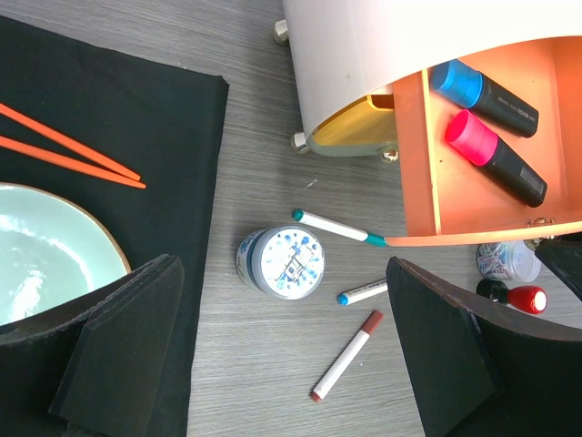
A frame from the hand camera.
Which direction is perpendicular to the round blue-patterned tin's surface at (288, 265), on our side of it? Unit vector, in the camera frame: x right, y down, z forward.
(0.41, -0.07, -0.91)
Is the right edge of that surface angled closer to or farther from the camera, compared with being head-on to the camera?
farther
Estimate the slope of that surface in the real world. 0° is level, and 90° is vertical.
1°
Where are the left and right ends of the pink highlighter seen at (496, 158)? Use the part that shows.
(452, 120) and (545, 201)
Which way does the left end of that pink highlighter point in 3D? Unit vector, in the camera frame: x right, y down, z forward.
(-0.81, -0.43, -0.39)
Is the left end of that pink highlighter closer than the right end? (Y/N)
Y
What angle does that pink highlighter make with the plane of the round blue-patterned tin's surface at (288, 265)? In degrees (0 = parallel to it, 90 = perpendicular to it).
3°
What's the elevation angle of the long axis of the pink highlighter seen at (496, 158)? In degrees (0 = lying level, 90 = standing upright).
2°
